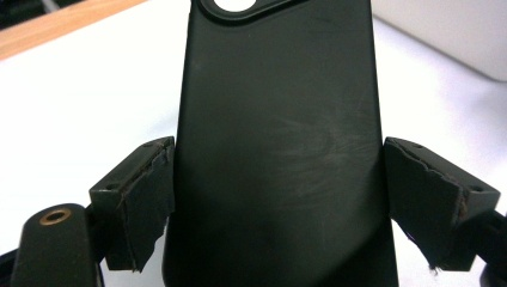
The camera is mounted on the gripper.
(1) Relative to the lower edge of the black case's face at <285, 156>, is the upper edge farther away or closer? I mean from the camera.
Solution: Farther away.
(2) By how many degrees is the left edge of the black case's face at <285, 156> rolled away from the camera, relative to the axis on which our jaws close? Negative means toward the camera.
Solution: 3
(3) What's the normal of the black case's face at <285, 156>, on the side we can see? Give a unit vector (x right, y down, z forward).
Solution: (-0.05, -0.23, -0.97)
